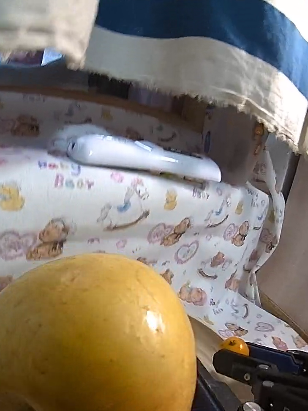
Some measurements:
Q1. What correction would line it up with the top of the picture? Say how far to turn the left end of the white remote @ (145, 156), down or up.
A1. Turn it down by 10 degrees.

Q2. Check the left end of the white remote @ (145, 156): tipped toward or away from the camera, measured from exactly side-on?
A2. Toward.

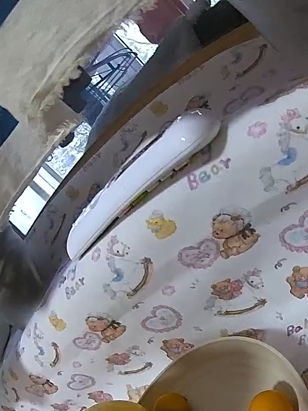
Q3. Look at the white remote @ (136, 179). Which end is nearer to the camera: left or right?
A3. Right.

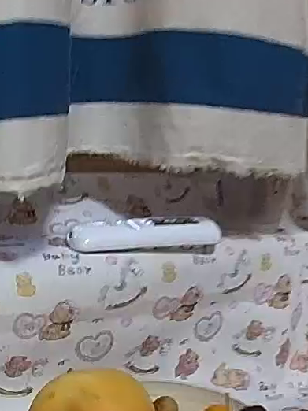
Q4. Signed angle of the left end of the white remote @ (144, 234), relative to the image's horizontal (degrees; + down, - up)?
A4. 4

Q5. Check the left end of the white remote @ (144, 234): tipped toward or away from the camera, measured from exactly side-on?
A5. Toward.

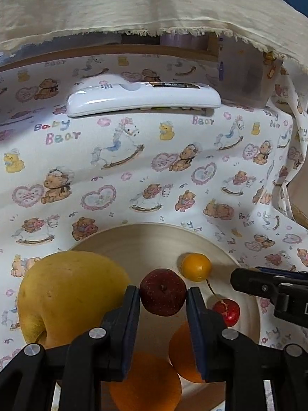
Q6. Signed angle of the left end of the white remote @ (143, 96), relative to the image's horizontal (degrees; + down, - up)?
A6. 2

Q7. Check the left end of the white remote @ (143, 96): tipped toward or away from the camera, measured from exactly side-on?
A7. Toward.

